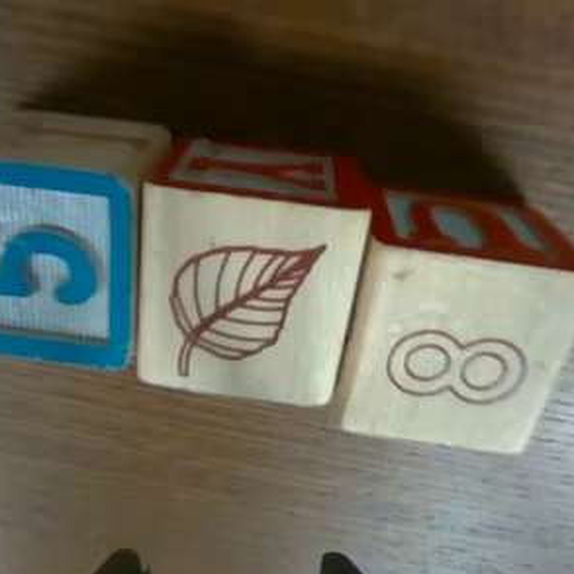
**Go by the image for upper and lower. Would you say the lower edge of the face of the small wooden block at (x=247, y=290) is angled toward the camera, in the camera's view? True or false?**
False

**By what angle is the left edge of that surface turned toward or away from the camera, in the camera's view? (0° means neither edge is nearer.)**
Away from the camera by 6°

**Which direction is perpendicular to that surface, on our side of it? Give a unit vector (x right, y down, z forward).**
[-0.04, 0.36, -0.93]

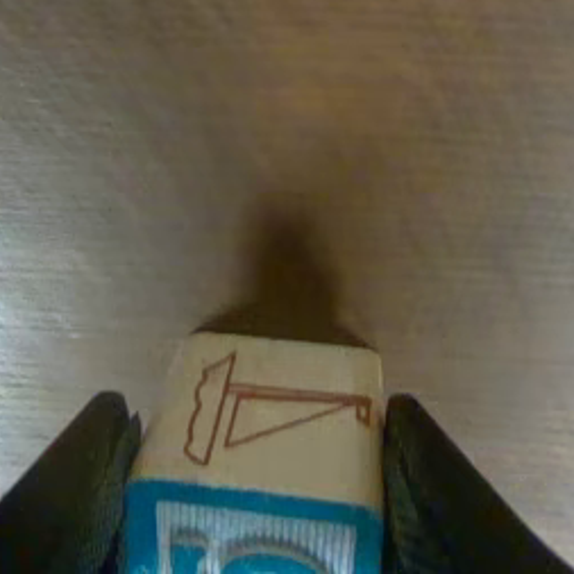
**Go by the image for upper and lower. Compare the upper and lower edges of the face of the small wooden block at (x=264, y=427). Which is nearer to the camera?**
The lower edge

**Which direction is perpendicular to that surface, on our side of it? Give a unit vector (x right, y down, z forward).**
[0.03, -0.82, -0.58]

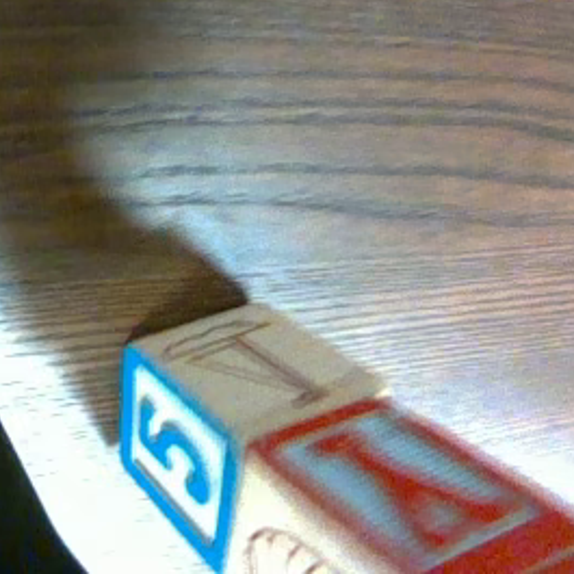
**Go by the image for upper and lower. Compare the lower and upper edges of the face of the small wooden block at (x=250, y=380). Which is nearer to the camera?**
The lower edge

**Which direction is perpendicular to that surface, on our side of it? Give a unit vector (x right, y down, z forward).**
[0.11, -0.86, -0.49]

